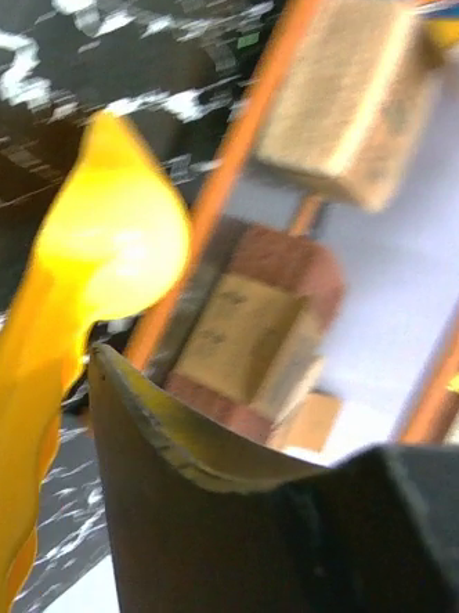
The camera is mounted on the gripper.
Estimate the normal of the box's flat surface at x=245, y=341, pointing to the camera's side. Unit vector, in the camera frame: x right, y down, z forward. x=-0.34, y=-0.27, z=-0.90
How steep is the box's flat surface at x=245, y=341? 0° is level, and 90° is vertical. 84 degrees
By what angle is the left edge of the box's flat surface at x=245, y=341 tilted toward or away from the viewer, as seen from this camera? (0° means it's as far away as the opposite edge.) 19 degrees away
